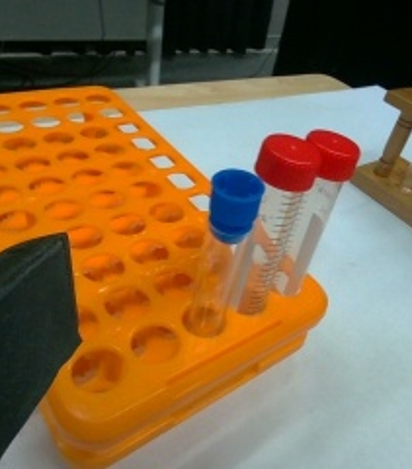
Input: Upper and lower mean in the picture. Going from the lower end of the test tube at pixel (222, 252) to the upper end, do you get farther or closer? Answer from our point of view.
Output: Closer.
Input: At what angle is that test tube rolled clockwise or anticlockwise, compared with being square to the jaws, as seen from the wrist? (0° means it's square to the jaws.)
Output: 13 deg clockwise.
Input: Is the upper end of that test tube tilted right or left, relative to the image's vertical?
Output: Right.
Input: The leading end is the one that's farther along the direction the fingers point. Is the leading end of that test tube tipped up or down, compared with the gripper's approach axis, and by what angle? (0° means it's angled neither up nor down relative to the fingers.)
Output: 64 deg down.
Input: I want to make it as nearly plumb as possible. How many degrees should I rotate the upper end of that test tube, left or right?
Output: Turn it 1 deg left.
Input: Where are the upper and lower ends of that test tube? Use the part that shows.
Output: (243, 170) and (200, 336)
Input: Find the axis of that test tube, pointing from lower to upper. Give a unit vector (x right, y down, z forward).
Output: [0.15, -0.71, -0.69]
